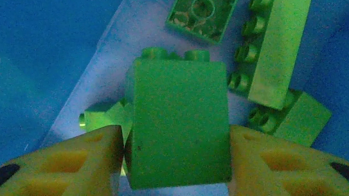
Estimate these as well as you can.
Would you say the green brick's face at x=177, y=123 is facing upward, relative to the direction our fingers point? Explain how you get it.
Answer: Normal (right, down, forward): (0.22, -0.05, -0.97)
Fingers: (-0.01, -0.62, 0.78)
Result: yep
